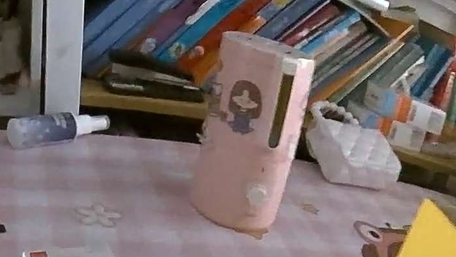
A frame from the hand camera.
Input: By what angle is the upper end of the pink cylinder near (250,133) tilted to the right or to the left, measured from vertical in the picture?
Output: Right by 12°.
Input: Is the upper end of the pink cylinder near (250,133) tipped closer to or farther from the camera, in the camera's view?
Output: Closer.
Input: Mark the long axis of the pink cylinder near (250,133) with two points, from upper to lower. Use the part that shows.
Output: (267,39) and (227,227)
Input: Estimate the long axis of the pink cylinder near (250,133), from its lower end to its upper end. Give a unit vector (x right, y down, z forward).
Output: [0.22, -0.93, -0.29]
